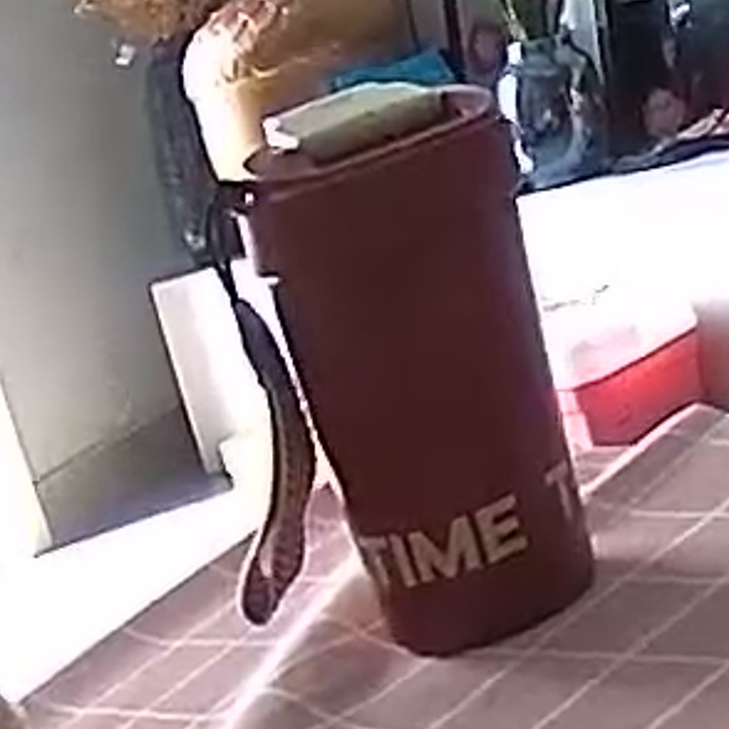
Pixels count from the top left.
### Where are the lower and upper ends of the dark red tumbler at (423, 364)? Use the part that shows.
(506, 639) and (353, 87)

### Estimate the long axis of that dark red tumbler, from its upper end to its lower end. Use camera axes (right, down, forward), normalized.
x=0.31, y=0.93, z=0.17

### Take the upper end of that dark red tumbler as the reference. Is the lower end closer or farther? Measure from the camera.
Farther.

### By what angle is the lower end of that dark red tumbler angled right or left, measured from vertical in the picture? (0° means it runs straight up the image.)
16 deg right.

